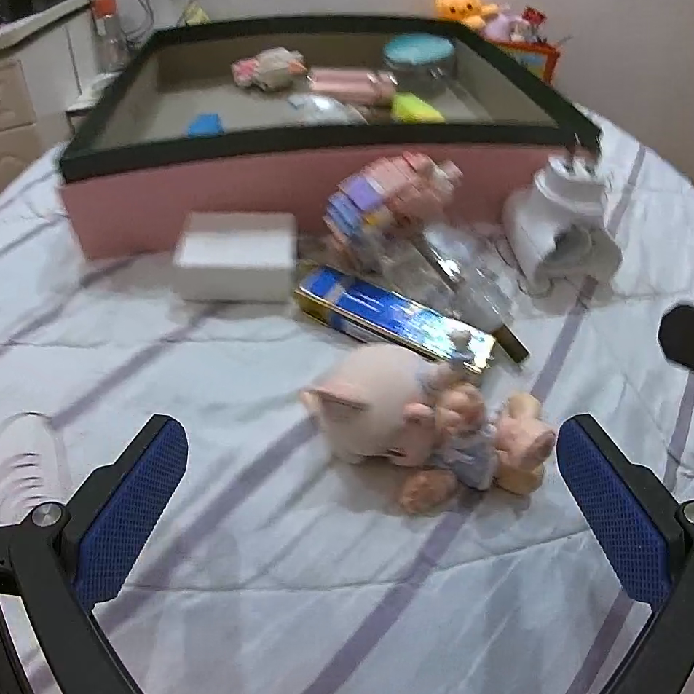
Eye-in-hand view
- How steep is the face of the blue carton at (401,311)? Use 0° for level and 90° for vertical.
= 5 degrees
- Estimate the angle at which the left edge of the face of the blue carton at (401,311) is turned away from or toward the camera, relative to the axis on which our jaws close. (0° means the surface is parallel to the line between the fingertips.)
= toward by 1 degree
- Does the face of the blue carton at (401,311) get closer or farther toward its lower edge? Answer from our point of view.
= closer
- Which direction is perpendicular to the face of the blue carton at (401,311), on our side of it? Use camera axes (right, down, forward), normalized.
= x=-0.01, y=-0.52, z=-0.85
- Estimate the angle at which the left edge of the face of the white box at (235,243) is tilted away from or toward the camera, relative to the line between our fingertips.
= toward by 6 degrees
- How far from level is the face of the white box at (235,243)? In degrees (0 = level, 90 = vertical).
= 4 degrees
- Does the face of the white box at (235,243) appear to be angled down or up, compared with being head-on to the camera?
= up
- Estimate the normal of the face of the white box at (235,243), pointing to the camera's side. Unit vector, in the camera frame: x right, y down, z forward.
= x=0.09, y=-0.57, z=-0.81
